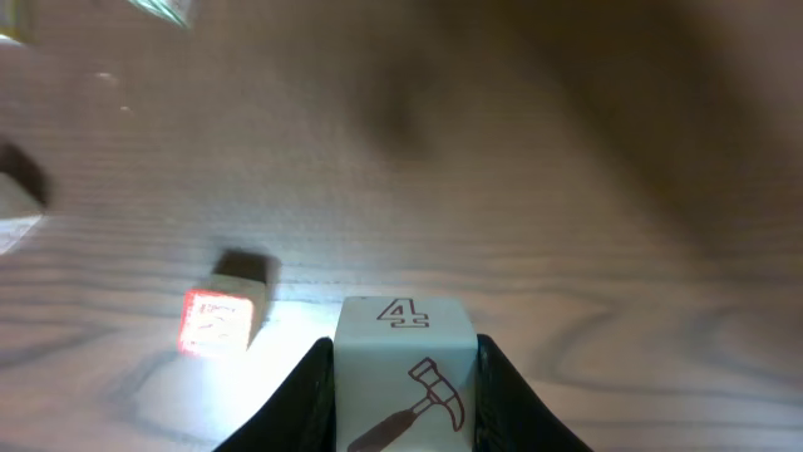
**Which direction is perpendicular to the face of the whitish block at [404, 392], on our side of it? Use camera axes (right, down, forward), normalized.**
x=0.02, y=0.13, z=-0.99

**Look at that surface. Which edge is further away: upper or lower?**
the lower edge

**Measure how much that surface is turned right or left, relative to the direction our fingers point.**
right by 1 deg

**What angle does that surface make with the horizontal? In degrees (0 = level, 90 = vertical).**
5 deg

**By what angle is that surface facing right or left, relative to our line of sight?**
right by 2 deg

